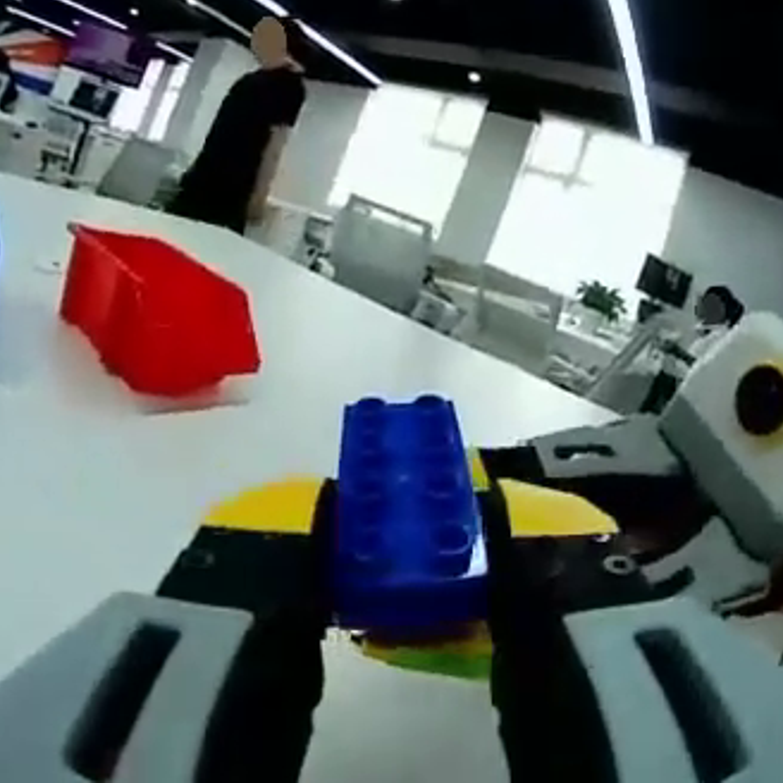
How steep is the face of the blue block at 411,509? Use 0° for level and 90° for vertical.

28°

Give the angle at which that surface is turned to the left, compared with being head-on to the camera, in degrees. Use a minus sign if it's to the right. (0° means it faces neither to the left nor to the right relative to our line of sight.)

4

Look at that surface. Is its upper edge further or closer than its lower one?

Further

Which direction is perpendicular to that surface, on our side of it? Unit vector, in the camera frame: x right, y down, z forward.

[-0.07, -0.84, -0.53]

